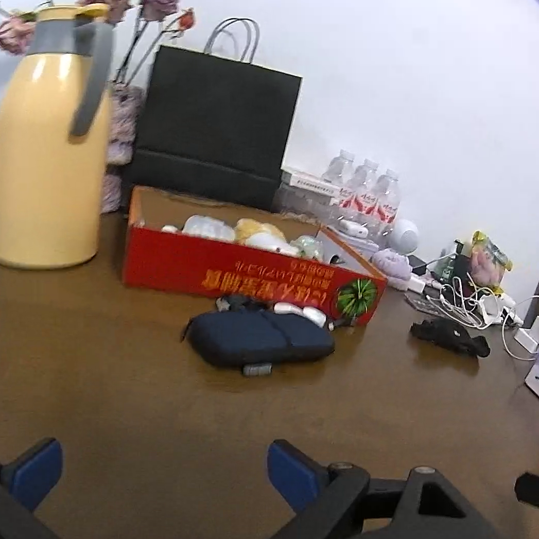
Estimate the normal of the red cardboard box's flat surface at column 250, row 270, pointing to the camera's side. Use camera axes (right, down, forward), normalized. (0.28, 0.41, -0.87)
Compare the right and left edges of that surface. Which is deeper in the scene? right
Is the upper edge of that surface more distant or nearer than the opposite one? nearer
